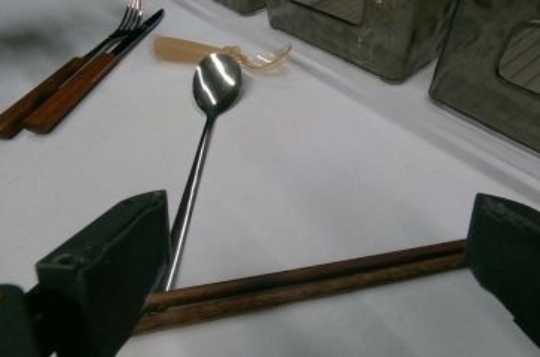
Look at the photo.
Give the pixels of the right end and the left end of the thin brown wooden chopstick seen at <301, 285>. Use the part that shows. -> <468, 252> and <133, 316>
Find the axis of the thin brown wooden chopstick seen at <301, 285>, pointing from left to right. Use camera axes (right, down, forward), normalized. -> [0.98, -0.18, -0.01]
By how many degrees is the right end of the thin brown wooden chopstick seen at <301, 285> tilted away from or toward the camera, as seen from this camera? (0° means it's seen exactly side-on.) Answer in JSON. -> {"direction": "away", "degrees": 2}
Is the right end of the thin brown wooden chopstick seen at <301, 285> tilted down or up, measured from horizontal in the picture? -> up
